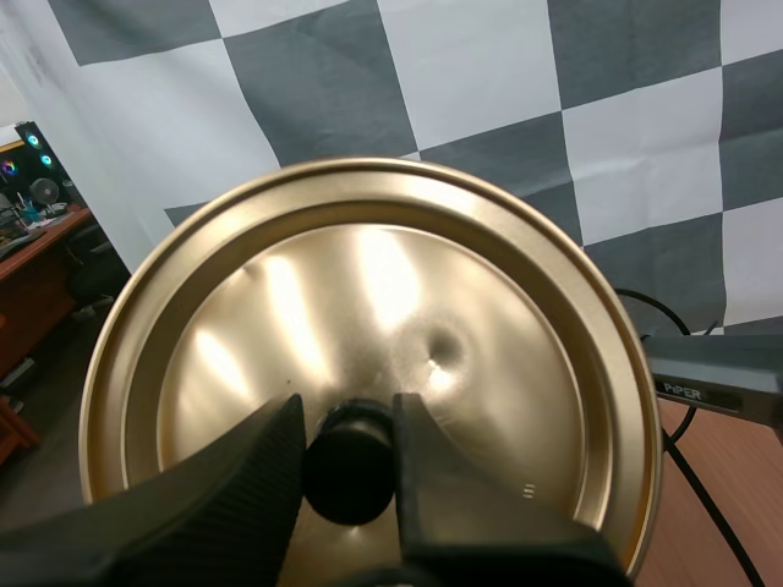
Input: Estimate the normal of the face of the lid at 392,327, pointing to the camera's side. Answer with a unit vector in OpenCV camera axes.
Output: x=-0.06, y=-0.06, z=-1.00
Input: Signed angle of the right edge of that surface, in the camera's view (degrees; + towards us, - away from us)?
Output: 3
